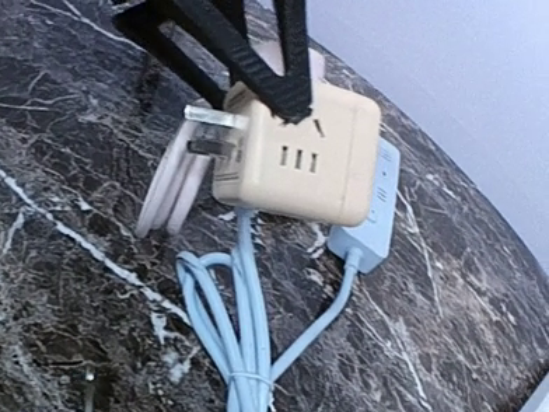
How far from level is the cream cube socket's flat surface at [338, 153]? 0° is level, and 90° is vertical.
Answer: 45 degrees
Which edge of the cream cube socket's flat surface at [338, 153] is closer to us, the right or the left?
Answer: left
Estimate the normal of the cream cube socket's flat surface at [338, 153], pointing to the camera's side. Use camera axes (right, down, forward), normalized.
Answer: (0.33, 0.02, -0.94)
